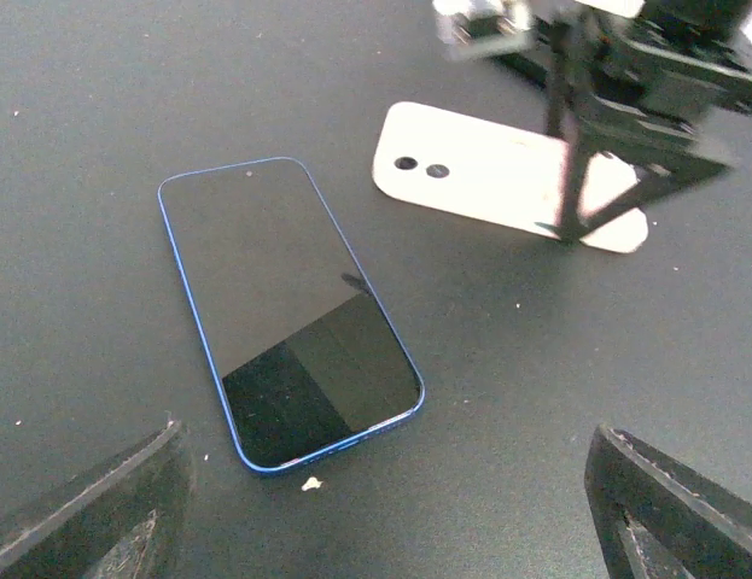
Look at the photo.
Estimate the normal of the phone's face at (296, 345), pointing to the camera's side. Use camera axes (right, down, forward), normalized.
[0.18, -0.63, -0.76]

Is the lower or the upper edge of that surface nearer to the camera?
lower

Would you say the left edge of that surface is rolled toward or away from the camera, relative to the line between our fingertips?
toward

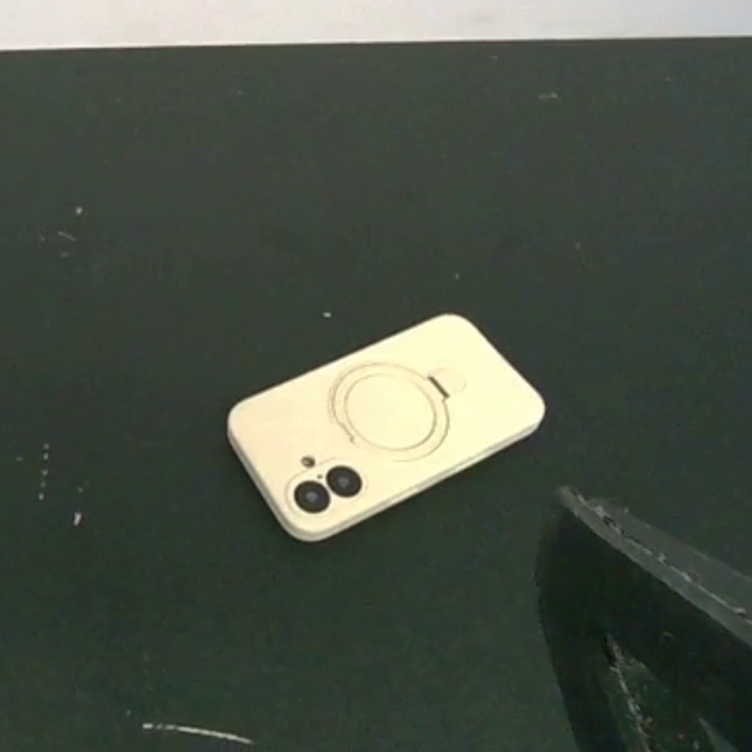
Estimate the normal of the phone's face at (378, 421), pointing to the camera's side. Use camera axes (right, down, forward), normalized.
[0.23, -0.56, -0.80]

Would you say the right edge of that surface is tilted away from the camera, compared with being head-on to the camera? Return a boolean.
true

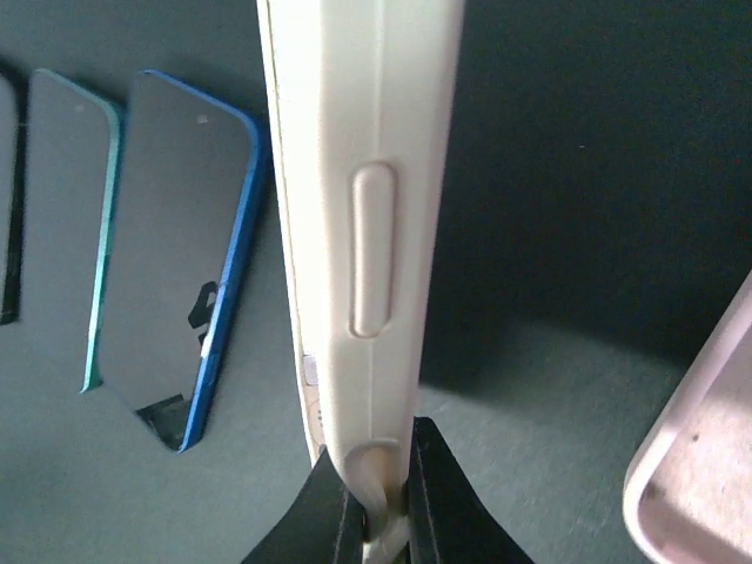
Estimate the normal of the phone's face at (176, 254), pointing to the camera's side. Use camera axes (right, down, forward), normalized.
[-0.53, 0.15, -0.84]

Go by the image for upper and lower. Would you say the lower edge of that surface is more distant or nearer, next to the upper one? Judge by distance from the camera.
more distant

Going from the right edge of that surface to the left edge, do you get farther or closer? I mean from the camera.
farther

